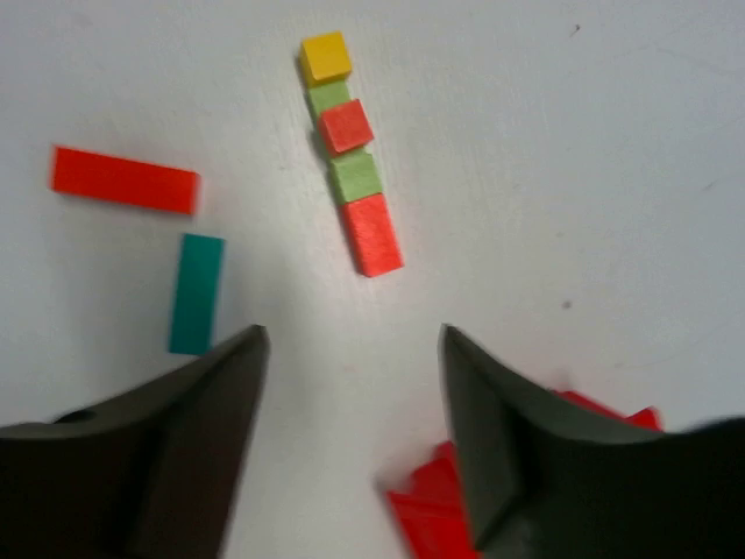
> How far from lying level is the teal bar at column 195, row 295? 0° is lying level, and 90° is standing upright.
0 degrees
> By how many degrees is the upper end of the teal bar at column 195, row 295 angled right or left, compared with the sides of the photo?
Right by 7 degrees
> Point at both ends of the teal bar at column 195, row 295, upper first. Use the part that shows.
column 202, row 236 and column 189, row 354
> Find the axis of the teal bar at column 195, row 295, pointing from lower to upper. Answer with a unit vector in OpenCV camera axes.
[0.15, -0.99, -0.06]
